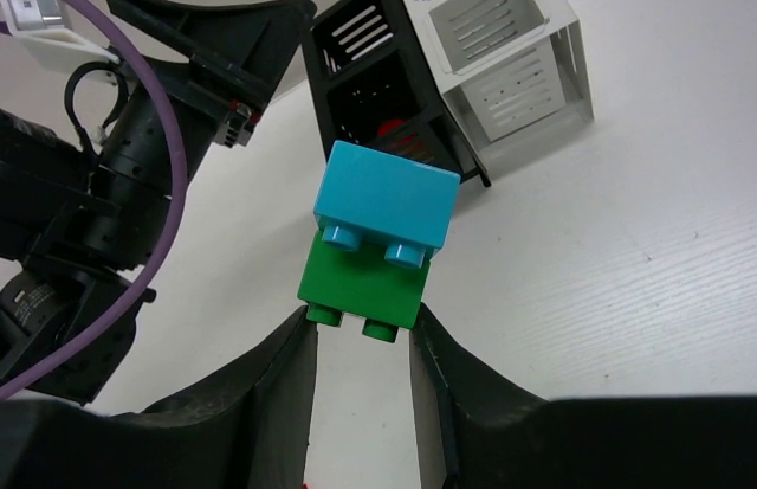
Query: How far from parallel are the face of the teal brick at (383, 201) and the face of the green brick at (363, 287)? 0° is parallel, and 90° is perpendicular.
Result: 6°
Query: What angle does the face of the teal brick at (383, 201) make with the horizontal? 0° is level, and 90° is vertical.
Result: 33°
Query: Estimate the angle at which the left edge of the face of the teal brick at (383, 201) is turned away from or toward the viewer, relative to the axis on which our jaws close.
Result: 3° toward
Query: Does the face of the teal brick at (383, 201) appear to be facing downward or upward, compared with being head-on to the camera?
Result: up
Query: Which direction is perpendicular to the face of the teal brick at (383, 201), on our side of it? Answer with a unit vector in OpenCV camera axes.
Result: (0.04, -0.18, -0.98)
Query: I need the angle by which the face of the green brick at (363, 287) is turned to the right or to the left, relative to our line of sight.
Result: 2° right
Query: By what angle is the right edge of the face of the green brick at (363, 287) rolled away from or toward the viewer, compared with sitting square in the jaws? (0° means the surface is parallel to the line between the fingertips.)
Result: 5° away
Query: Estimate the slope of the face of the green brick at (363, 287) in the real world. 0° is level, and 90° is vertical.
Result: 37°
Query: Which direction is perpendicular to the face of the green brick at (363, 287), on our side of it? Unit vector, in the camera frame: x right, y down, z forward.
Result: (0.07, -0.08, -0.99)
